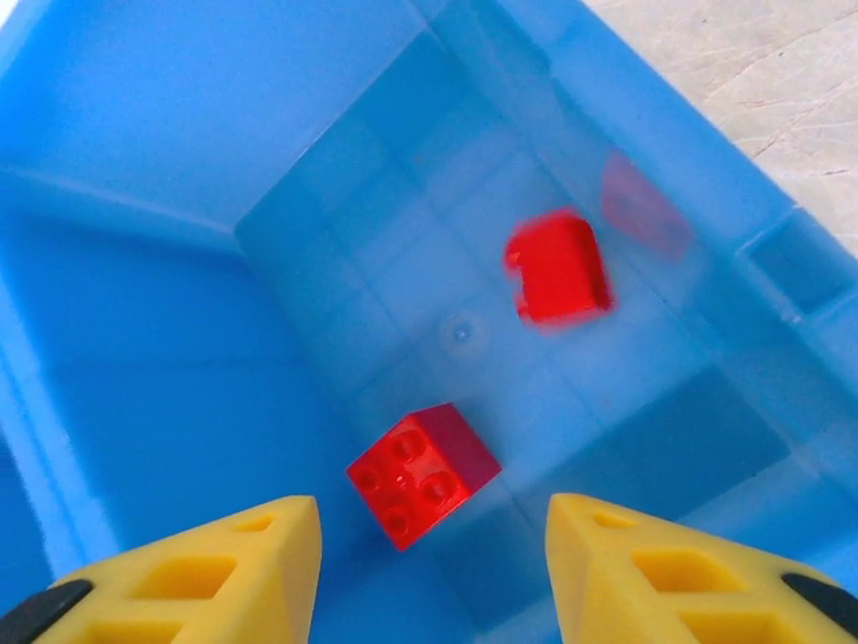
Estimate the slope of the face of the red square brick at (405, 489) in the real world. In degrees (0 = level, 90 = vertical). 5°
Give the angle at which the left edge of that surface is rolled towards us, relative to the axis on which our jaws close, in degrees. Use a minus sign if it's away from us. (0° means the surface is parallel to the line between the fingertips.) -18
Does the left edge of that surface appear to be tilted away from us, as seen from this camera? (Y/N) Y
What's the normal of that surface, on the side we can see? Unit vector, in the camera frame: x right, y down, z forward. x=-0.30, y=-0.11, z=-0.95
